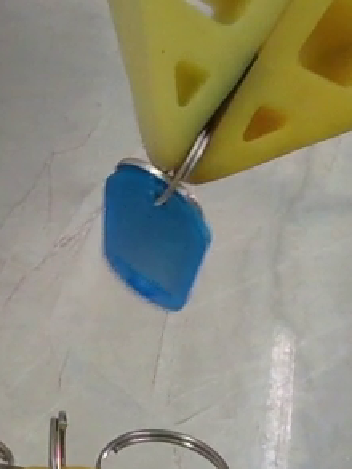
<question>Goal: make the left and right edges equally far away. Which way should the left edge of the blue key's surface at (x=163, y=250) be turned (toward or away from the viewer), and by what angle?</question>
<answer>Turn it toward the viewer by 13 degrees</answer>
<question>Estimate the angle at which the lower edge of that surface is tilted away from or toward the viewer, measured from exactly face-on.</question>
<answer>Away from the viewer by 5 degrees</answer>
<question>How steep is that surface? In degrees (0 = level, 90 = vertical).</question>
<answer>43 degrees</answer>
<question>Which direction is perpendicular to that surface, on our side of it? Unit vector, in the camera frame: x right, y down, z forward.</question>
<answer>(-0.20, 0.07, -0.98)</answer>
